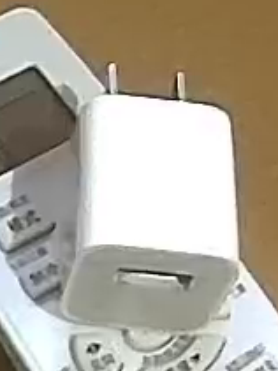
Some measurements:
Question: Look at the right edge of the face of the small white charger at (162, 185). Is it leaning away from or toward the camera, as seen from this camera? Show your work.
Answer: Normal (right, down, forward): [0.23, -0.51, -0.83]
Result: away

